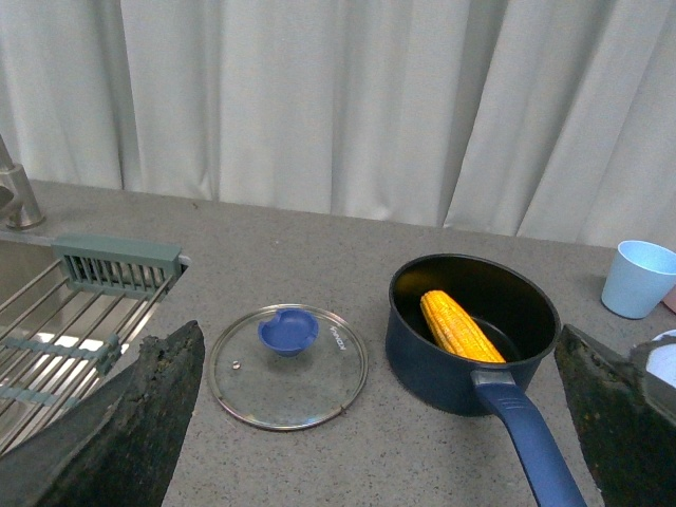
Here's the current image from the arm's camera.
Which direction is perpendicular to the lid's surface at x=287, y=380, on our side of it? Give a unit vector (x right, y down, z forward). (0.06, -0.84, -0.54)
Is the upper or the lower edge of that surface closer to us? Lower.
